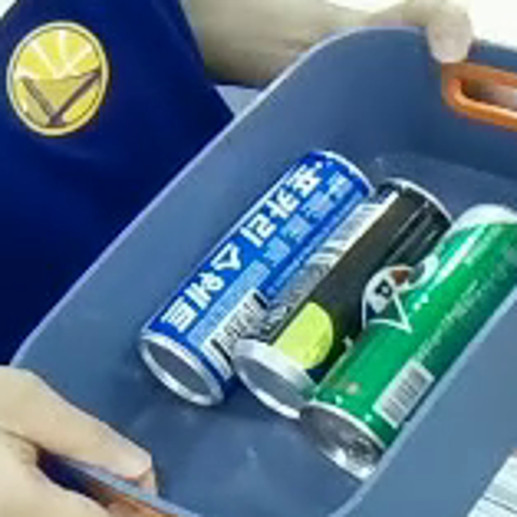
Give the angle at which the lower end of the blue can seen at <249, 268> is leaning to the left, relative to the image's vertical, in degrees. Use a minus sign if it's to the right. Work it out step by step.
Ends: lower <158, 382>; upper <343, 157>
Result: 40
